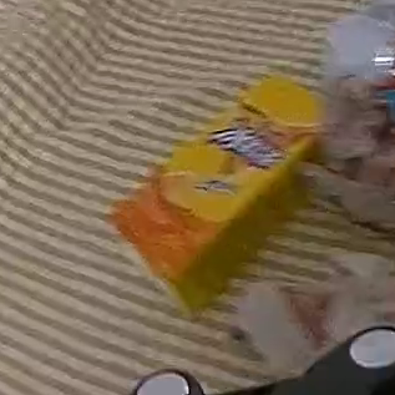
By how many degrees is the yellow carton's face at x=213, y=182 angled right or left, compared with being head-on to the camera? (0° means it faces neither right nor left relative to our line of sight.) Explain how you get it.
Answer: Normal (right, down, forward): [-0.27, -0.59, -0.76]
Result: 19° left
